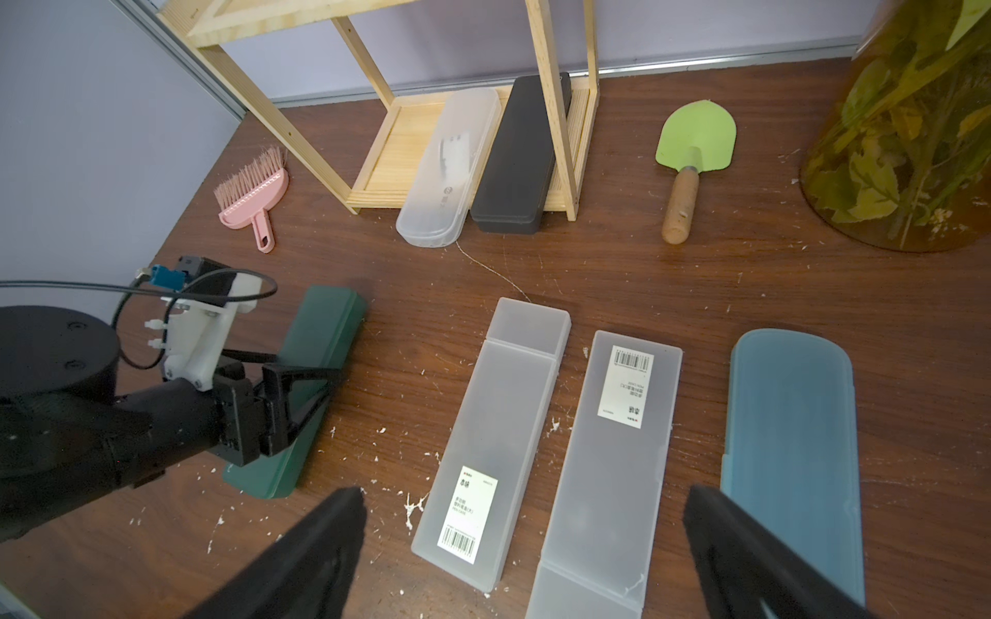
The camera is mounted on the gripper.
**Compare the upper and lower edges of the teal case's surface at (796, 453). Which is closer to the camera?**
lower

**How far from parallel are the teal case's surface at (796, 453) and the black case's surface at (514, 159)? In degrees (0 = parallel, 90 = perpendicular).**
2 degrees

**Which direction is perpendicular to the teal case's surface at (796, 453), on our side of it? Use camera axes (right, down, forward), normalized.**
[-0.32, -0.44, -0.84]

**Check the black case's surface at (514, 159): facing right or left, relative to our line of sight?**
left

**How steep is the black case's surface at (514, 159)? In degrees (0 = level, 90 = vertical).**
1 degree

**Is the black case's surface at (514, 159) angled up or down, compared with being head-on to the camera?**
up

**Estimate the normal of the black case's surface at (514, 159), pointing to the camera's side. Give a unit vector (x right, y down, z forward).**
[-0.29, -0.44, -0.85]

